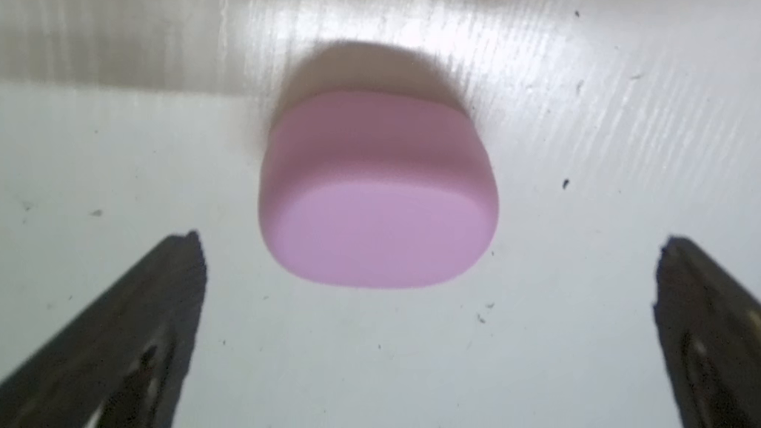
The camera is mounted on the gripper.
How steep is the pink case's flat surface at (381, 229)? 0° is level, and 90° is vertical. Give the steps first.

Normal (right, down, forward): x=0.07, y=0.72, z=-0.69
Up: x=0.10, y=0.73, z=-0.68
Result: 2 degrees

